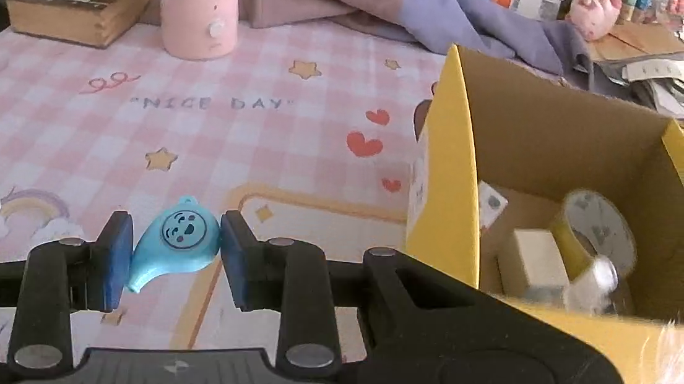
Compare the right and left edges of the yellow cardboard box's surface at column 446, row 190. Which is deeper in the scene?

Left.

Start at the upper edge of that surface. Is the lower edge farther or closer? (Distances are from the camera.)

Closer.

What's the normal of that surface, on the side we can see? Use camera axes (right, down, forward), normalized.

x=-0.96, y=-0.27, z=-0.05

